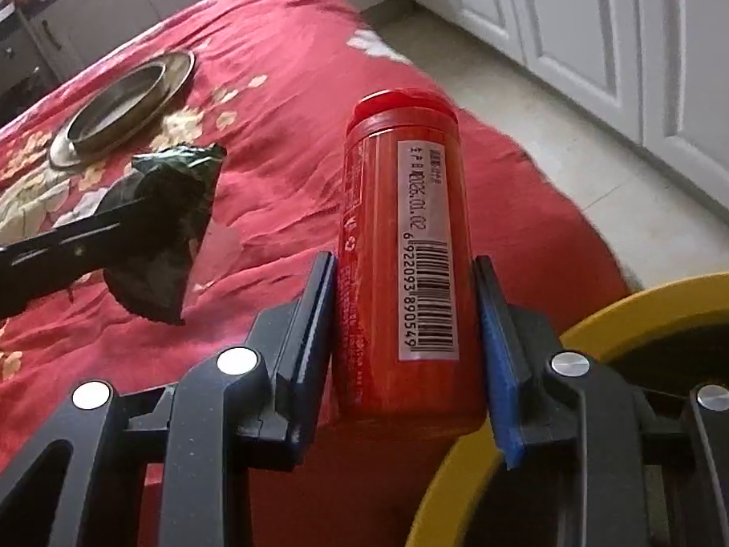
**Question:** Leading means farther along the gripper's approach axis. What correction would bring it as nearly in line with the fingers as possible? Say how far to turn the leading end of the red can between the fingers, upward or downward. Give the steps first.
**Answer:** Ends: upper (399,90); lower (411,438)
Axis, lower to upper (right, down, forward): [0.01, -0.92, 0.40]
Fingers: [0.07, -0.49, 0.87]
Result: turn it 37° down

